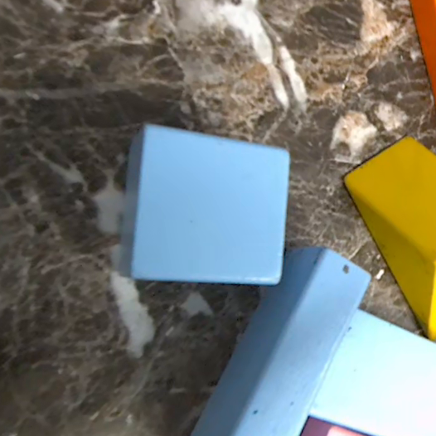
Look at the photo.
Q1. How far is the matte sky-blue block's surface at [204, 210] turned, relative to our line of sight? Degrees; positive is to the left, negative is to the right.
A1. -10

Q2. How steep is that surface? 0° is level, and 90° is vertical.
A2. 1°.

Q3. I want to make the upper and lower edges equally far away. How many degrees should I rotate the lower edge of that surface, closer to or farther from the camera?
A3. Turn it farther from the camera by 4°.

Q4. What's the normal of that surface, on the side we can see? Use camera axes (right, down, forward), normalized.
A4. [0.20, -0.05, -0.98]

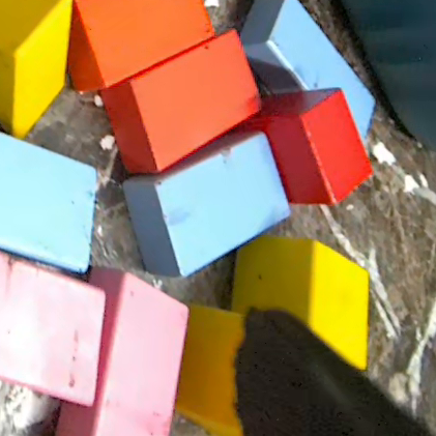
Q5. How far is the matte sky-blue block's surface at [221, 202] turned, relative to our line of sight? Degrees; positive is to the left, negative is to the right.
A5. -51

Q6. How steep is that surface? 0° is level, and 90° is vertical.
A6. 1°.

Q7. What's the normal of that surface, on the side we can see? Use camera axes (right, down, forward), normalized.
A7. [0.78, 0.01, -0.63]

